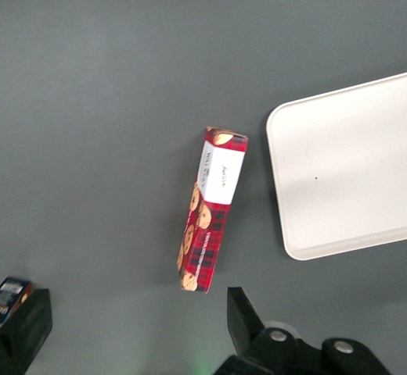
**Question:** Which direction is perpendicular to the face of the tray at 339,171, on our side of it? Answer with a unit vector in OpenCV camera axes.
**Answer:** (0.12, 0.28, -0.95)

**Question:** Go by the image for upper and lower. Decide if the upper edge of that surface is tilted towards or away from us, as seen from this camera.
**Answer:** towards

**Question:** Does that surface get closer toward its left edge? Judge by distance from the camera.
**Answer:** yes

